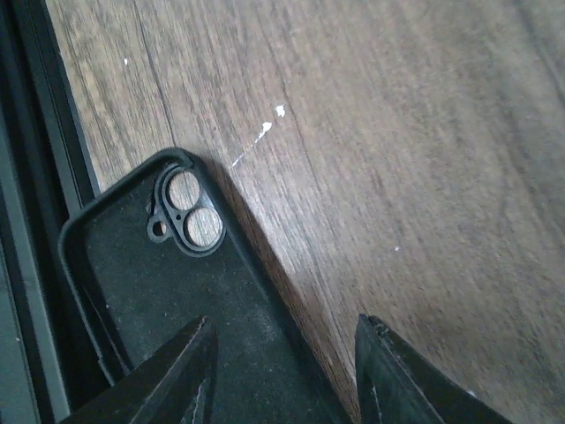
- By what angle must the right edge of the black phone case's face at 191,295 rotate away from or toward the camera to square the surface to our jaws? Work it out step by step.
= Normal (right, down, forward): x=-0.25, y=-0.09, z=-0.96
Line between the fingertips: x=1.00, y=0.00, z=-0.01
Result: turn it 14° away from the camera
